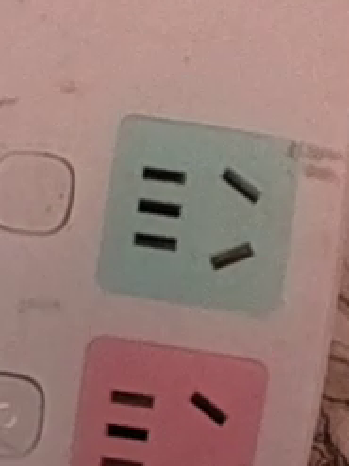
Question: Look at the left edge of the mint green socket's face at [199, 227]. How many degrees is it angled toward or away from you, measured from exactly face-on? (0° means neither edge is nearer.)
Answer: toward me by 6 deg

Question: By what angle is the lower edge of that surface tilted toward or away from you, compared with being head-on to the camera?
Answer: toward me by 8 deg

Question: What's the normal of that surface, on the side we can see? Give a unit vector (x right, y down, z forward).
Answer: (0.06, -0.13, -0.99)

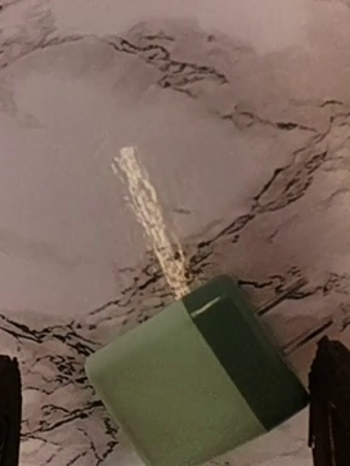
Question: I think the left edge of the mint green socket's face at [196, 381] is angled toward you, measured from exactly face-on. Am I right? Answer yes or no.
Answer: no

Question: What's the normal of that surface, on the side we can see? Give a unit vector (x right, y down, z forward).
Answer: (-0.19, -0.07, -0.98)

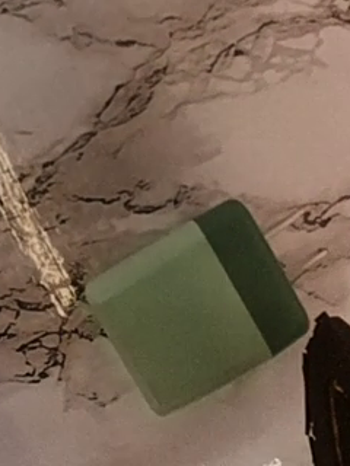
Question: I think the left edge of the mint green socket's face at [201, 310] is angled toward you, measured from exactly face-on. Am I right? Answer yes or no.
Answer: yes

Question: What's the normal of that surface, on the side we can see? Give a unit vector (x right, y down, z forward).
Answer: (0.12, -0.02, -0.99)

